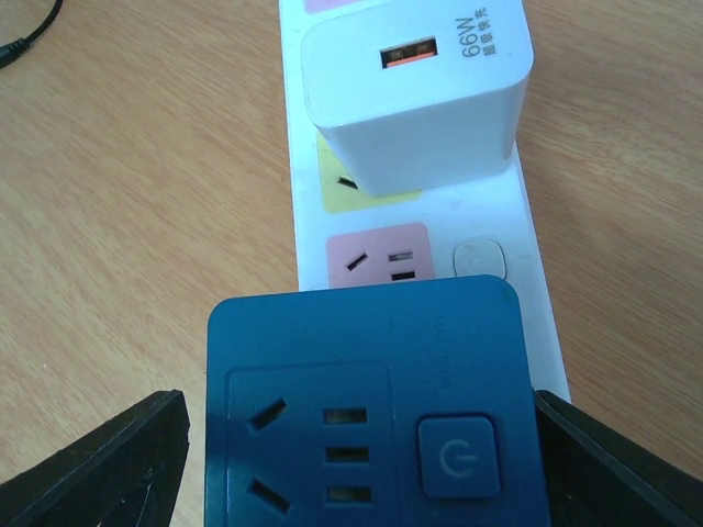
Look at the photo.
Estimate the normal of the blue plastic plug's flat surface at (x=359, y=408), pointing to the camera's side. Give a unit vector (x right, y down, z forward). x=-0.16, y=-0.21, z=-0.96
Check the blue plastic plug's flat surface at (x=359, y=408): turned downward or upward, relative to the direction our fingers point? up
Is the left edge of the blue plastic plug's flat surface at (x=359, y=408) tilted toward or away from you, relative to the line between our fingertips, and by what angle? away by 9 degrees
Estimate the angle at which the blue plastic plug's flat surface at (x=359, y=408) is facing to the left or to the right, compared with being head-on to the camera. left by 8 degrees
